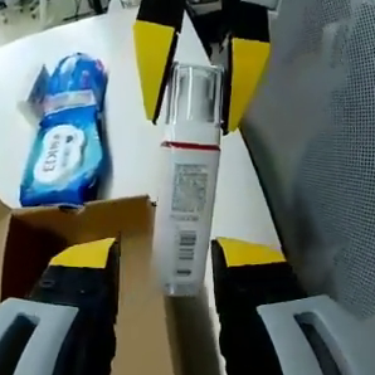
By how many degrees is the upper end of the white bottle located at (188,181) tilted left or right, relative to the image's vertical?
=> right by 6 deg
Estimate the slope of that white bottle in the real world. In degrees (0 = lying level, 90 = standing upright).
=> 37 deg
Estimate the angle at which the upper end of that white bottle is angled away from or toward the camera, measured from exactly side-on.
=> toward the camera by 8 deg
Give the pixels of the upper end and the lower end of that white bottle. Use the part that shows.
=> (198,65) and (174,295)
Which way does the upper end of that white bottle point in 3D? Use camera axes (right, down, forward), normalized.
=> (0.10, -0.99, -0.14)
